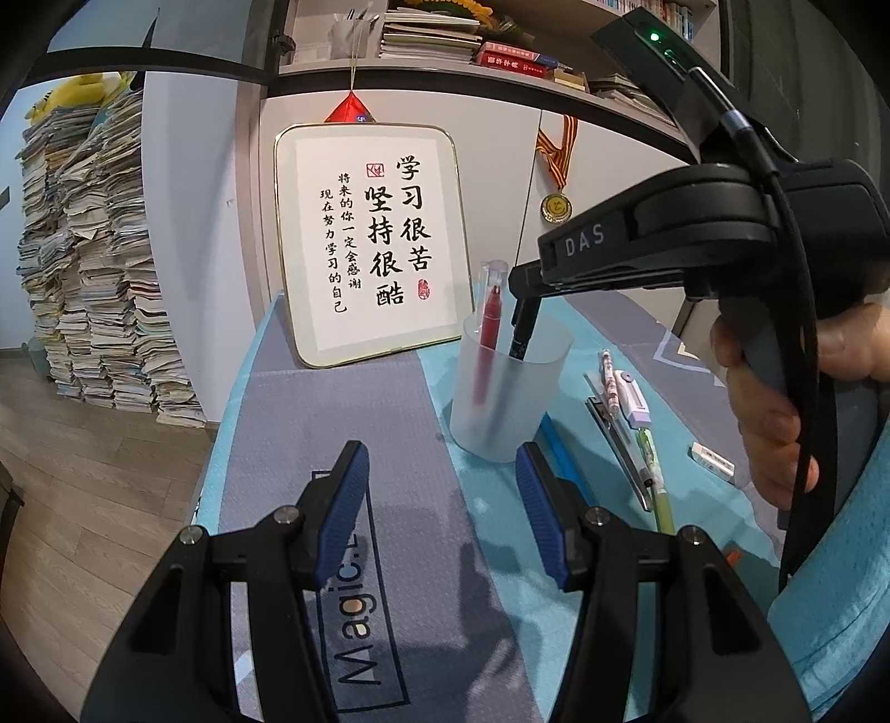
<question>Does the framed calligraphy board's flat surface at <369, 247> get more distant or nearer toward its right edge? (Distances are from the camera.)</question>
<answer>more distant</answer>
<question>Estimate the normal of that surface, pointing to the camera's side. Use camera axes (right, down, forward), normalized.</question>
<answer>(0.47, 0.16, -0.87)</answer>
